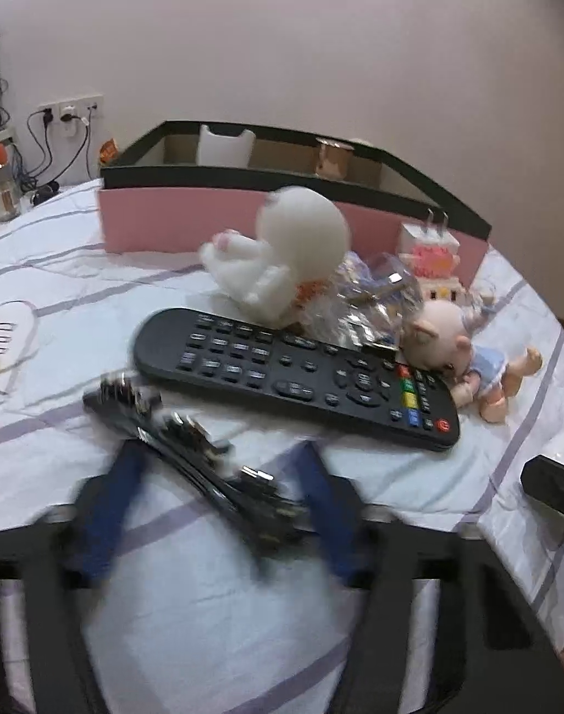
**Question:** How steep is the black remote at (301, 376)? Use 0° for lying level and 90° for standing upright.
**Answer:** 2 deg

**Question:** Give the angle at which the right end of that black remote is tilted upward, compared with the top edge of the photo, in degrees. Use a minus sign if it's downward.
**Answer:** -15

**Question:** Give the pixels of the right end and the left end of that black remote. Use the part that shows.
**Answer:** (463, 421) and (136, 332)

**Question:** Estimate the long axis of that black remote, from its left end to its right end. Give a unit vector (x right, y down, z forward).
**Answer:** (0.96, 0.26, 0.06)

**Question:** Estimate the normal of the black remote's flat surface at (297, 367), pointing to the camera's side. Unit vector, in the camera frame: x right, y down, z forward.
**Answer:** (0.23, -0.69, -0.69)

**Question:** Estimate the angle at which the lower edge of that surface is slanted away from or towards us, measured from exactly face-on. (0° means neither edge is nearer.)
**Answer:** towards by 44 deg

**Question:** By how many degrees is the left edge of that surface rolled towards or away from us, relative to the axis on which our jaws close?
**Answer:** towards by 4 deg

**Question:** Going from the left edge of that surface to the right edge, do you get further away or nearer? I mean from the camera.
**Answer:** further away

